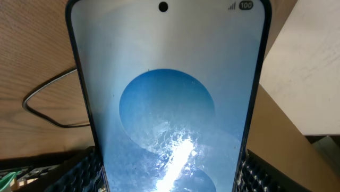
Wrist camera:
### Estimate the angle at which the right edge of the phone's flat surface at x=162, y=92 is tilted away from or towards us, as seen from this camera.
5° towards

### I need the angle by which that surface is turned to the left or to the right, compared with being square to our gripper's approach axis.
2° left

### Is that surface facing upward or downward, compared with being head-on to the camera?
down

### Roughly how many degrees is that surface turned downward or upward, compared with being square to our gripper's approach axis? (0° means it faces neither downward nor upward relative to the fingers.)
4° up

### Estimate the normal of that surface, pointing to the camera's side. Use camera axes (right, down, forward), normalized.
(-0.04, 0.37, -0.93)

